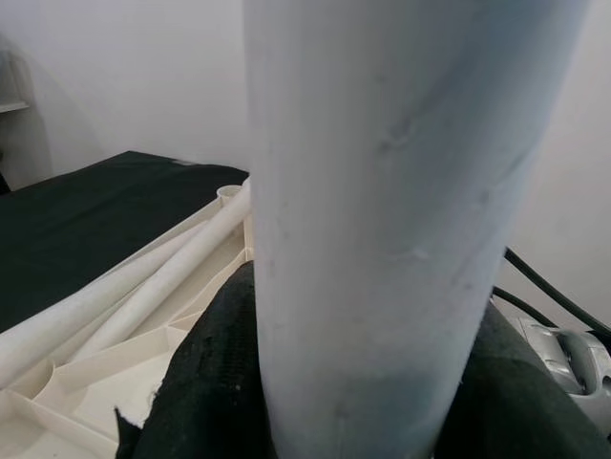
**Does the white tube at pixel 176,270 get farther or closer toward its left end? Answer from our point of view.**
closer

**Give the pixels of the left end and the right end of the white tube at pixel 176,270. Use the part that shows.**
80,365 and 257,190

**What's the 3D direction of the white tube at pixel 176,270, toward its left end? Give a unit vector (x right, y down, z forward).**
x=-0.37, y=0.54, z=-0.76

